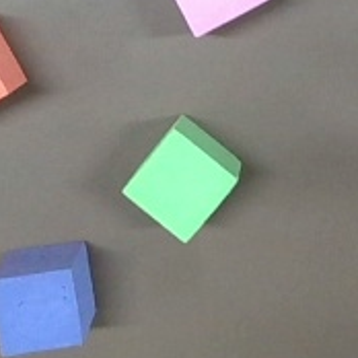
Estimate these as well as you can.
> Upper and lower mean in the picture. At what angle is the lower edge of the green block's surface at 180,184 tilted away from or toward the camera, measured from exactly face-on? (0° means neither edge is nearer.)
14 deg away
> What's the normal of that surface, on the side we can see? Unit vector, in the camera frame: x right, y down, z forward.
[-0.08, 0.23, -0.97]
